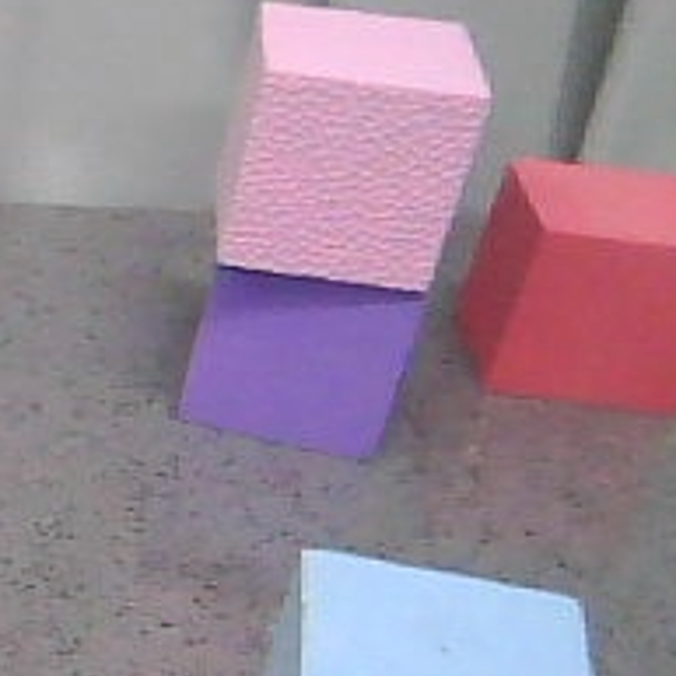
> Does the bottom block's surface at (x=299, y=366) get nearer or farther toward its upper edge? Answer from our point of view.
nearer
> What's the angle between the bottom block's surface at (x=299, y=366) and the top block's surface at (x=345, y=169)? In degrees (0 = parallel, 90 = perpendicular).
6°
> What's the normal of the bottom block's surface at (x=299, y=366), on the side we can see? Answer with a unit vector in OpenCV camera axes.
[-0.07, 0.47, -0.88]
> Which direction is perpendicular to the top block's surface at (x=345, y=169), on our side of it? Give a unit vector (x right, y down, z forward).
[0.04, 0.46, -0.89]
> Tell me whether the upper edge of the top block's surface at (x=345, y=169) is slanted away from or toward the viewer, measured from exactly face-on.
toward the viewer
